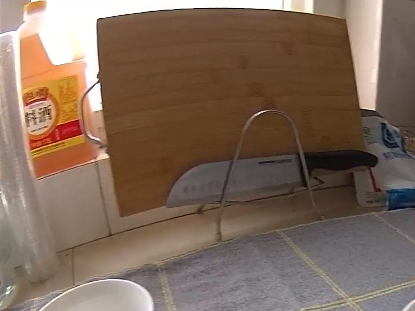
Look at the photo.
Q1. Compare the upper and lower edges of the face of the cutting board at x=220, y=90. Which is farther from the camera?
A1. The upper edge.

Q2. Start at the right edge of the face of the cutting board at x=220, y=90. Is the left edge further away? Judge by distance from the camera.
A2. No.

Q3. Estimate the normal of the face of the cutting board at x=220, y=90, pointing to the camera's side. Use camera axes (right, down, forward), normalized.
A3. [0.32, -0.12, -0.94]

